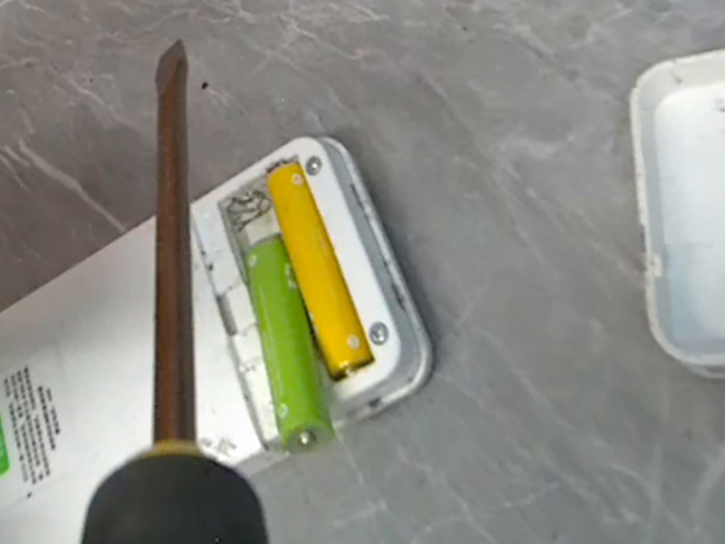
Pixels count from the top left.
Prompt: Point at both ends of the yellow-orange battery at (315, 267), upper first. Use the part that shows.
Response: (278, 165) and (354, 374)

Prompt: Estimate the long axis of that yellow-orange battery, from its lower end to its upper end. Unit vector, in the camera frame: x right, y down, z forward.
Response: x=-0.35, y=-0.86, z=0.38

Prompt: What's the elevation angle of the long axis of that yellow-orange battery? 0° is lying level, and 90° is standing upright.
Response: 9 degrees.

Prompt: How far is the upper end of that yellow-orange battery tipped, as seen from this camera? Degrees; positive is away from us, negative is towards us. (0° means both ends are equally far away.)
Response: 23

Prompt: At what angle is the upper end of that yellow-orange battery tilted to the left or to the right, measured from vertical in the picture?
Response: 20 degrees left.

